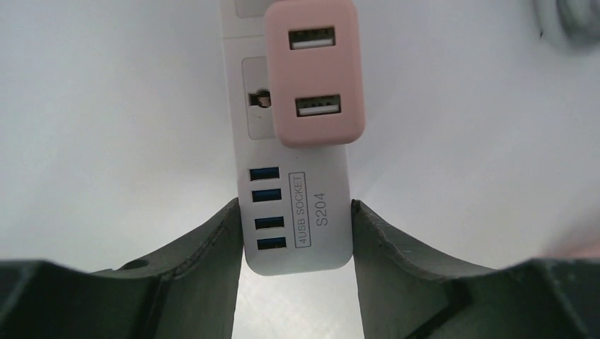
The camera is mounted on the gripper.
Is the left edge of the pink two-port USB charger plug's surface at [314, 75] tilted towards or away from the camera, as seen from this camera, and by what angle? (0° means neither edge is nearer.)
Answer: Towards by 5 degrees
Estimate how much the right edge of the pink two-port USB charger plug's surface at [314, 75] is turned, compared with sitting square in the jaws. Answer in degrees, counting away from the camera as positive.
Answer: 3
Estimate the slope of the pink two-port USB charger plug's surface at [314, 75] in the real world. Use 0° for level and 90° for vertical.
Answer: 1 degree
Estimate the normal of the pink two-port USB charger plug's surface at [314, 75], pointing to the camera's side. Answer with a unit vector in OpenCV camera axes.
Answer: x=0.04, y=0.14, z=-0.99
